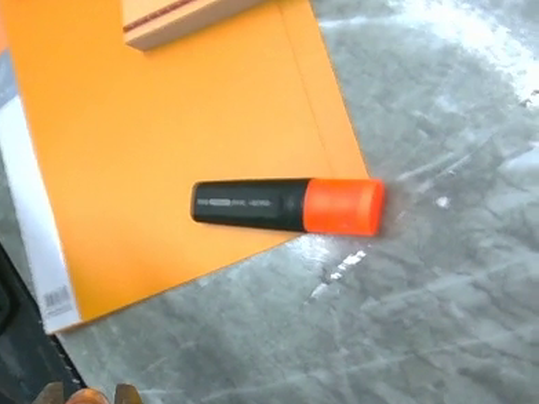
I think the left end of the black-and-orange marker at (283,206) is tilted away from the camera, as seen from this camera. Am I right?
yes
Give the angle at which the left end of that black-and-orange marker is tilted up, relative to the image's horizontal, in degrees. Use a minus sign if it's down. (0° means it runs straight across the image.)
1
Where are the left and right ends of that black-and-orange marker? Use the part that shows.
(192,204) and (382,208)
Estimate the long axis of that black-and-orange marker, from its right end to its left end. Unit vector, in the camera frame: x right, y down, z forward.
[-0.87, -0.03, 0.50]
